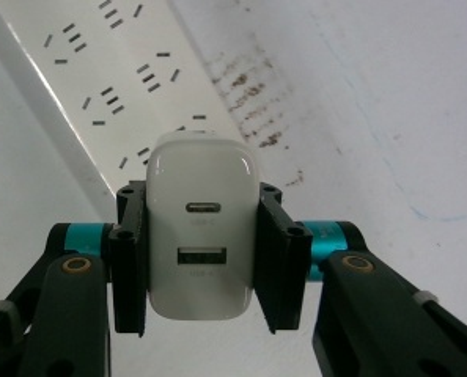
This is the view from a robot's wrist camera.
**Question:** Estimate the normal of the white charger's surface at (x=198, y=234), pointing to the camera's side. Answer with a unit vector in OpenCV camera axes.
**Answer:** [0.19, 0.18, -0.97]

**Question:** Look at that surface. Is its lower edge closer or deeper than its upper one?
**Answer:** deeper

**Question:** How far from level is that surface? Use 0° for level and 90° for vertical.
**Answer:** 1 deg

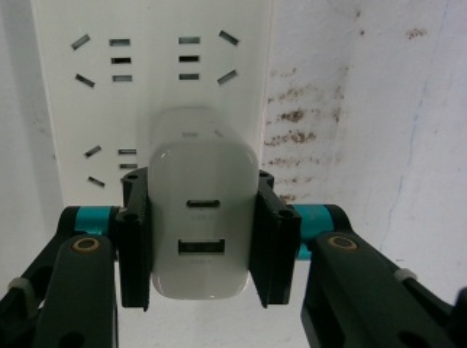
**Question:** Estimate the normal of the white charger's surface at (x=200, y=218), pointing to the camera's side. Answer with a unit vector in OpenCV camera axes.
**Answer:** [0.25, 0.33, -0.91]

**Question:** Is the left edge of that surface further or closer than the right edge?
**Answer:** closer

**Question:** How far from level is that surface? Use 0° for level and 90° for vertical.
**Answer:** 4 deg

